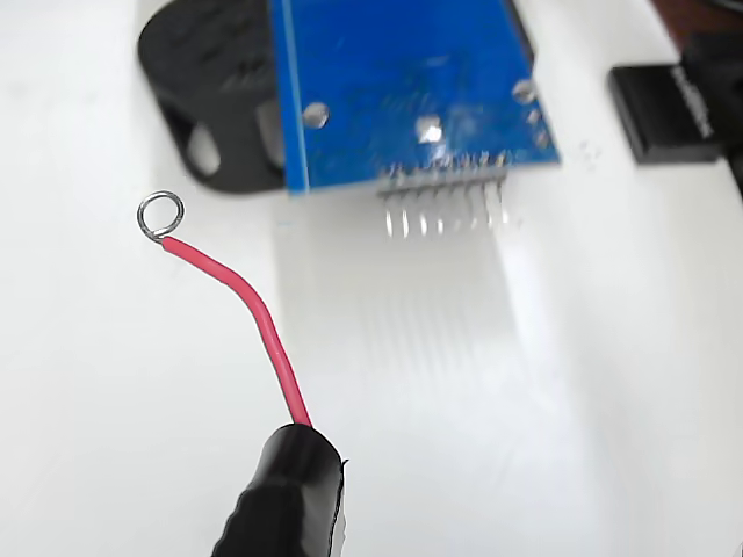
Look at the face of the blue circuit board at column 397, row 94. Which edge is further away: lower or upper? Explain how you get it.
Normal (right, down, forward): x=-0.06, y=-0.45, z=-0.89
Result: upper
